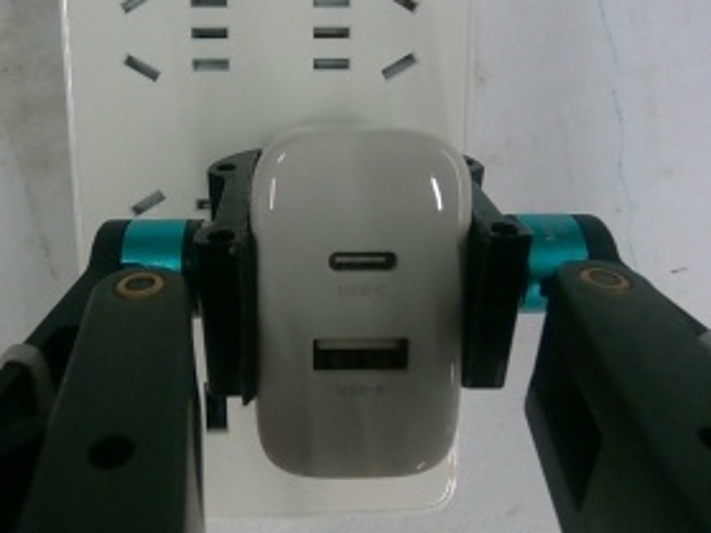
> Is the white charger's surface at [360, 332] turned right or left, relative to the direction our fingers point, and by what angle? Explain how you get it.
Normal (right, down, forward): x=0.11, y=0.25, z=-0.96
Fingers: x=-0.11, y=-0.36, z=0.93
Result: 0°
